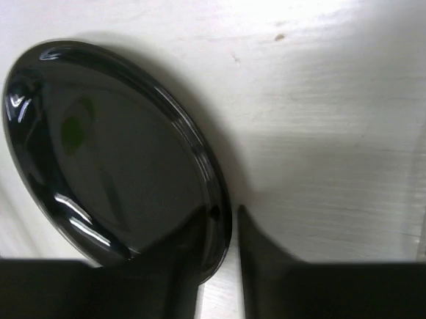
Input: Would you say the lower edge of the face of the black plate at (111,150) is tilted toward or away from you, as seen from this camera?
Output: away
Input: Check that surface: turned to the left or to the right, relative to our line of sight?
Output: left
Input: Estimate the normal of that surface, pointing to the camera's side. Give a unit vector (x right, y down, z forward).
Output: [-0.44, 0.42, -0.80]
